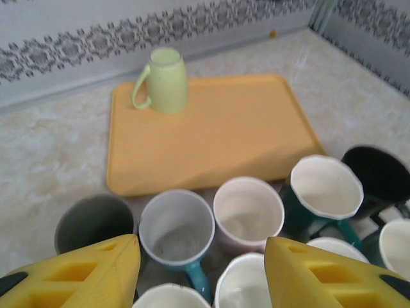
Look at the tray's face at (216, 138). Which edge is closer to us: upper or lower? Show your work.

Normal (right, down, forward): x=0.06, y=-0.58, z=-0.81
Result: Lower

